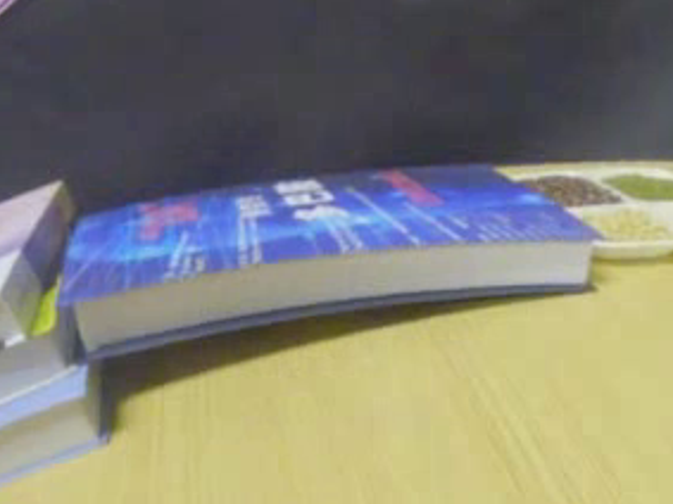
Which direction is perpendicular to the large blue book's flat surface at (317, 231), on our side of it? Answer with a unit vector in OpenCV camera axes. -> (-0.04, -0.93, -0.38)
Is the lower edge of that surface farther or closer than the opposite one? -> closer
